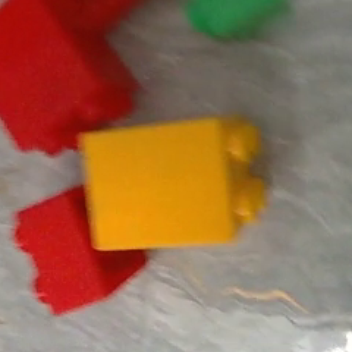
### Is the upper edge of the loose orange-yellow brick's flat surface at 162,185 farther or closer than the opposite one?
closer

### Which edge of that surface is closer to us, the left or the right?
right

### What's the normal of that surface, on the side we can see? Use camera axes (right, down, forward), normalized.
x=-0.26, y=0.14, z=-0.96

